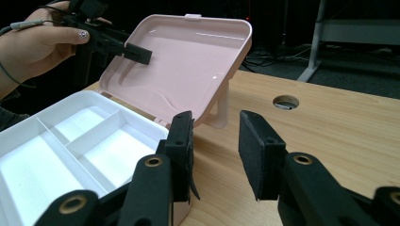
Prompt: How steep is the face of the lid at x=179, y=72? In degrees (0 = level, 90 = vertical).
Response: 28 degrees.

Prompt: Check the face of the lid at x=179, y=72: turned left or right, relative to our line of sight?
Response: Left.

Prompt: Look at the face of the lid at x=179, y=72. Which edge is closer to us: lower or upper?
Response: The lower edge.

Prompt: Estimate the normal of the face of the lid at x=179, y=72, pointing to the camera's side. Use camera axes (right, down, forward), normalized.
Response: (-0.38, -0.40, -0.83)

